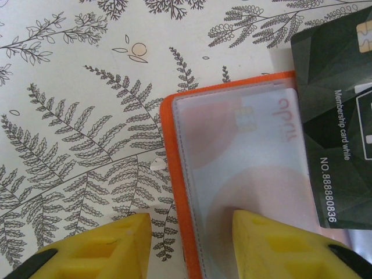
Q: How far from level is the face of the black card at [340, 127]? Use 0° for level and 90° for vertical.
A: 41 degrees
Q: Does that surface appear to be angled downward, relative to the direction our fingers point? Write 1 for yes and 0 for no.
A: 0
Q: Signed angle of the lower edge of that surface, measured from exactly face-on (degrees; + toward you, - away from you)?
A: -1
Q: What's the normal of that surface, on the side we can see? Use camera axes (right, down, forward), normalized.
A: x=-0.65, y=0.06, z=-0.75
